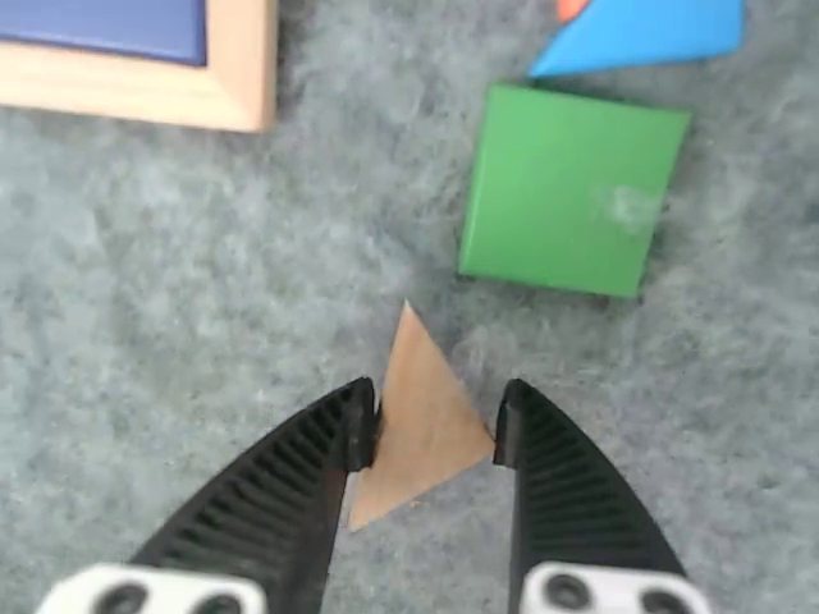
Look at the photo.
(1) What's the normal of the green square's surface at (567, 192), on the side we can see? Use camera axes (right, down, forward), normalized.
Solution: x=0.00, y=0.39, z=-0.92
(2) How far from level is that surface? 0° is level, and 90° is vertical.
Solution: 1 degree
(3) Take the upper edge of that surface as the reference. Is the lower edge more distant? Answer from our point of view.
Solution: yes
